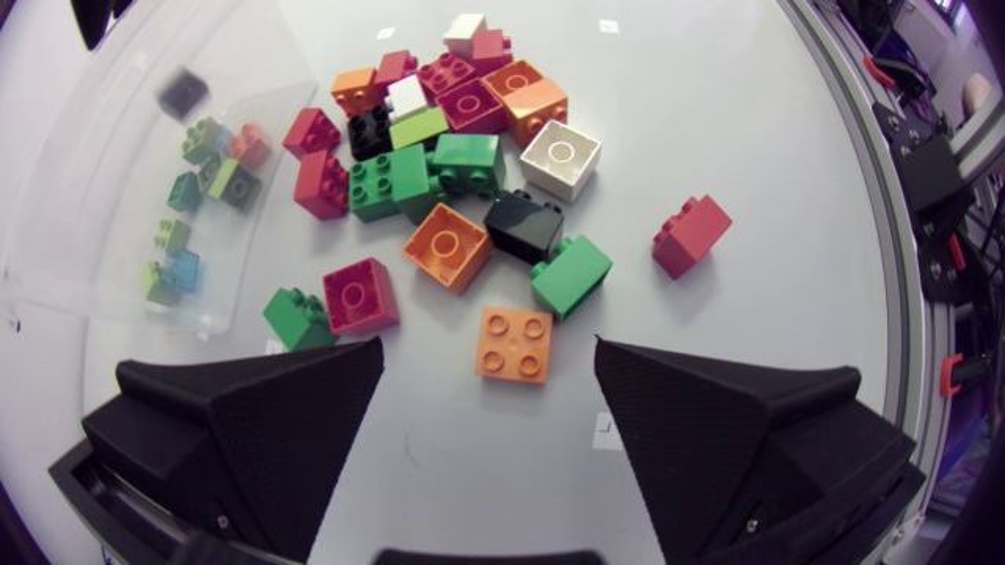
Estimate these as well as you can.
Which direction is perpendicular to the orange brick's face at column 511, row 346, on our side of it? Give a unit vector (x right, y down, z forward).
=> x=-0.09, y=-0.27, z=-0.96
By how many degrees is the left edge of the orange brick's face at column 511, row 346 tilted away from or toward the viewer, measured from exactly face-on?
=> 4 degrees away.
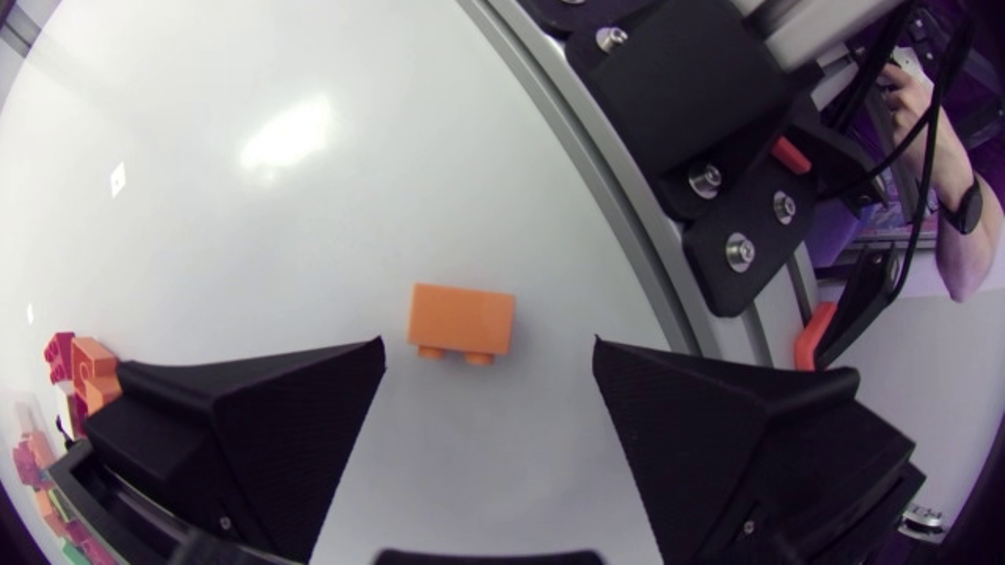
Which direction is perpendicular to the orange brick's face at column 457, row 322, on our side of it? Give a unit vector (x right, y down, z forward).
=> x=0.15, y=-0.03, z=-0.99
